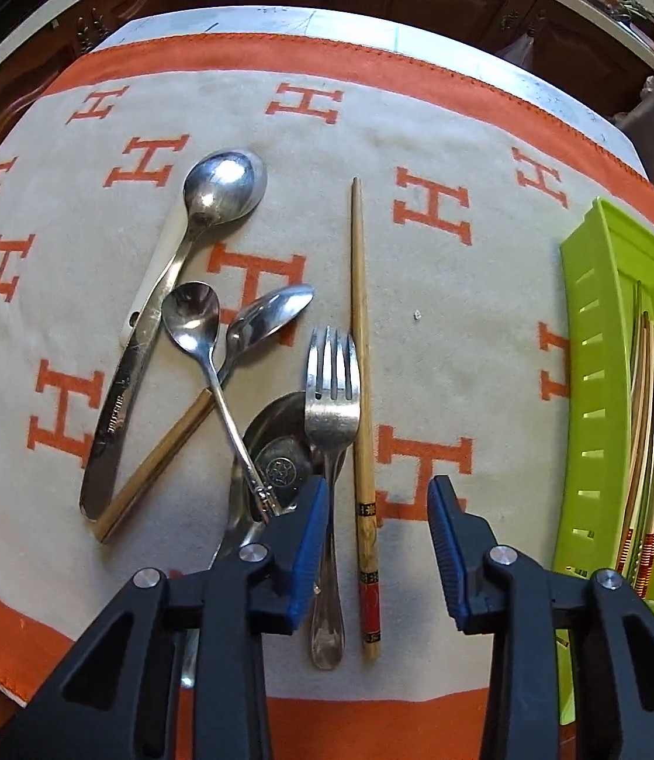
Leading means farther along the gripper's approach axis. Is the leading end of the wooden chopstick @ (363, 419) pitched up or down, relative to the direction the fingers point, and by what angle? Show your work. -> Ends: upper (356, 177); lower (373, 660)
Axis, lower to upper (right, down, forward): (-0.01, -0.98, 0.21)
Fingers: (0.11, -0.22, 0.97)
Result: Up by 65 deg.
